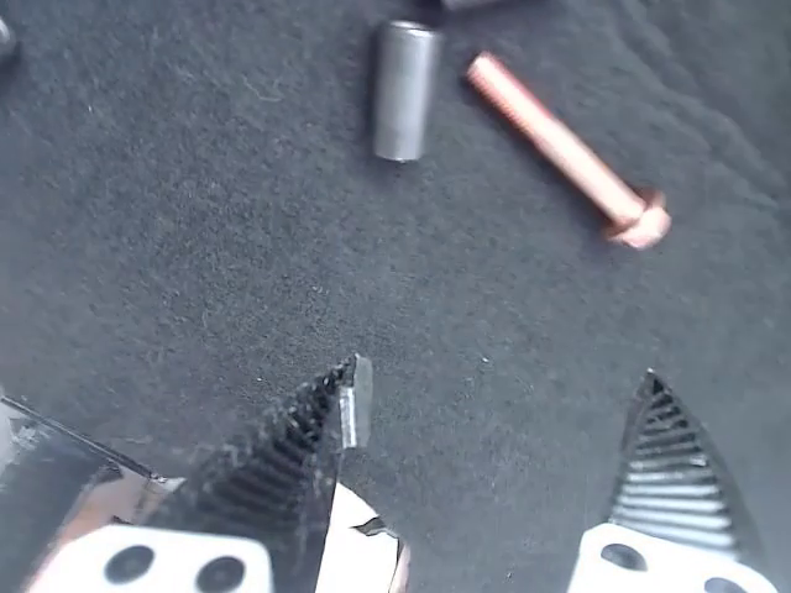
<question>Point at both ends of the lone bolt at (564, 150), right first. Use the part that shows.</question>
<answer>(657, 242) and (473, 59)</answer>
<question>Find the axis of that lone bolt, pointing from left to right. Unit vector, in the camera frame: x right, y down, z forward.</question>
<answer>x=0.75, y=0.61, z=0.25</answer>
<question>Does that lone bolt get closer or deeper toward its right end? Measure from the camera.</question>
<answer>deeper</answer>
